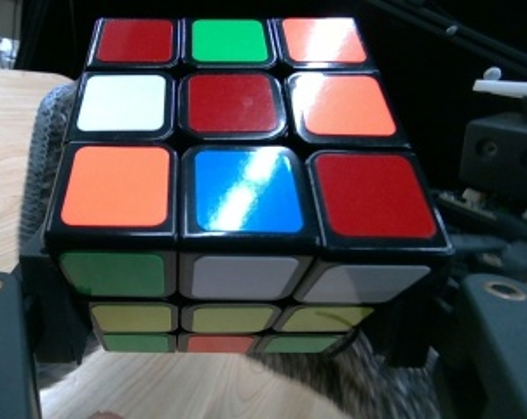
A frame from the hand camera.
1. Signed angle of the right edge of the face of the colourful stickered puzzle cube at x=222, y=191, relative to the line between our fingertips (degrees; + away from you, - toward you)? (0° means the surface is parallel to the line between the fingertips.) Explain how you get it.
Normal (right, down, forward): (0.20, -0.48, -0.85)
Line between the fingertips: (0.97, 0.00, 0.22)
Result: 0
